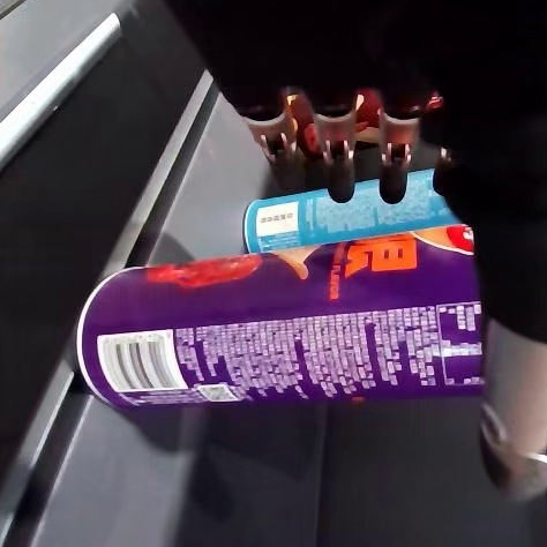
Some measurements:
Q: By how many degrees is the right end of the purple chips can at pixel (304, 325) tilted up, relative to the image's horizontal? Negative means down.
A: 8
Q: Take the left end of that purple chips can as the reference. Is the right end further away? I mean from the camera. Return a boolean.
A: false
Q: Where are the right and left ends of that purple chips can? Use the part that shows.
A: (480, 301) and (77, 355)
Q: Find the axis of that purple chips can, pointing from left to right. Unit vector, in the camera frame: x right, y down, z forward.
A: (0.89, -0.15, -0.44)
